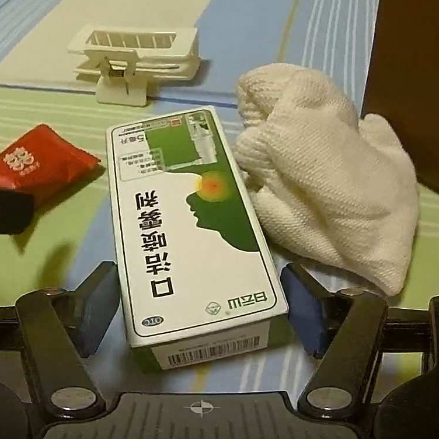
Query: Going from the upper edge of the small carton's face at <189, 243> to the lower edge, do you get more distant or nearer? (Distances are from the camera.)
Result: Nearer.
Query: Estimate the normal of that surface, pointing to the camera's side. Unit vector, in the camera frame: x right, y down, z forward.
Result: x=-0.05, y=-0.57, z=-0.82
